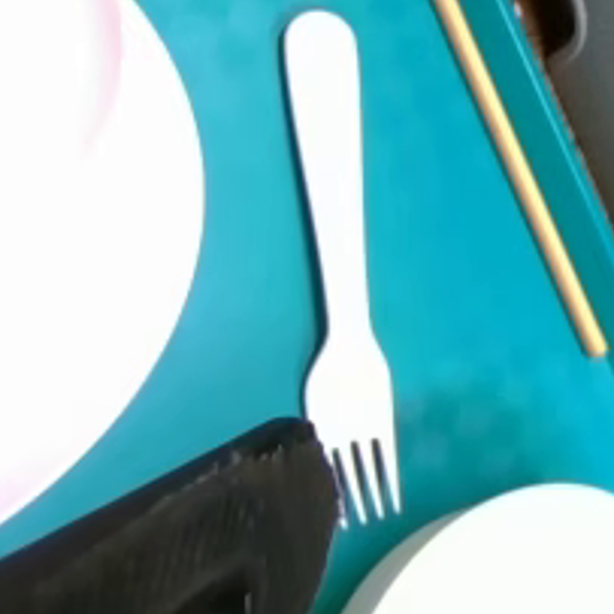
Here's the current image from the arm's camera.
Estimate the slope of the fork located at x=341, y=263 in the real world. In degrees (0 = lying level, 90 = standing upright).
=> 2 degrees
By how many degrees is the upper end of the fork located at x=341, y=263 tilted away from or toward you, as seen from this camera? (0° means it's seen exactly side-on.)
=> away by 2 degrees
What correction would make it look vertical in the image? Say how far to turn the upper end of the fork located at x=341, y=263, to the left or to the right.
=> turn it right by 5 degrees
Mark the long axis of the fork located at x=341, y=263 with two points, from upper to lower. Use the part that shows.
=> x=318, y=13 and x=366, y=522
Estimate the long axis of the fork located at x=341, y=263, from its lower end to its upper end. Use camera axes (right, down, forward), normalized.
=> (-0.12, -0.99, 0.00)
